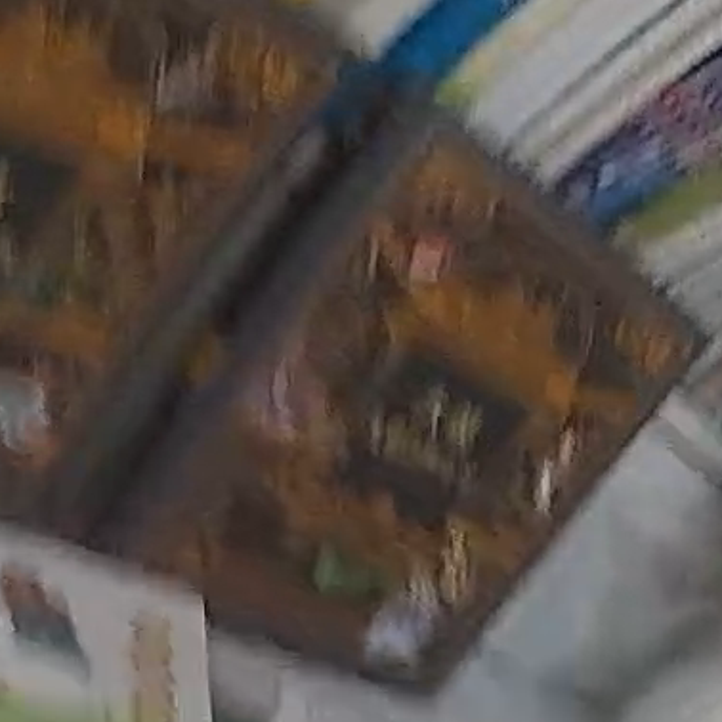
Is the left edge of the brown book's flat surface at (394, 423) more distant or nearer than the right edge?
nearer

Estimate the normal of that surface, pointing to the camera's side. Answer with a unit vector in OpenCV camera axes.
x=0.44, y=0.32, z=-0.84

